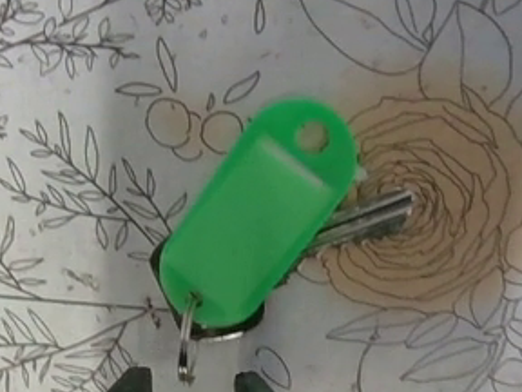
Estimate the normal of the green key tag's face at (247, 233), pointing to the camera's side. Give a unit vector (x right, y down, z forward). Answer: (-0.15, 0.08, -0.99)
